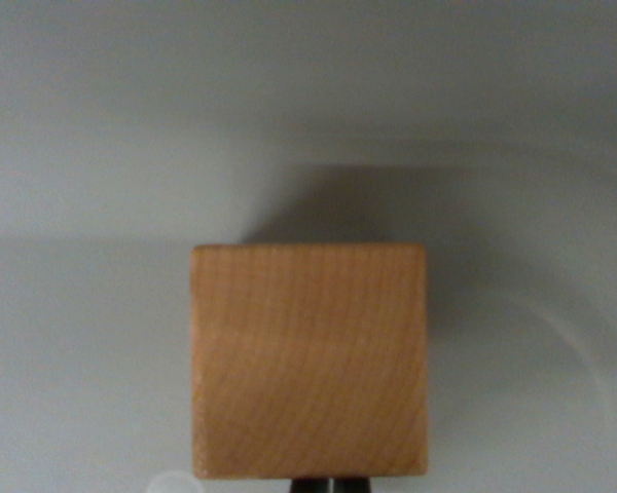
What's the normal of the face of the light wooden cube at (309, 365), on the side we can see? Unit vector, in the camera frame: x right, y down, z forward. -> x=-0.05, y=0.00, z=-1.00
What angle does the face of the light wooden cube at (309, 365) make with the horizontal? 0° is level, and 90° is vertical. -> 3 deg
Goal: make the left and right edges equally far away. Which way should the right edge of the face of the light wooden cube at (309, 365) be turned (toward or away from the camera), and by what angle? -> turn it away from the camera by 3 deg
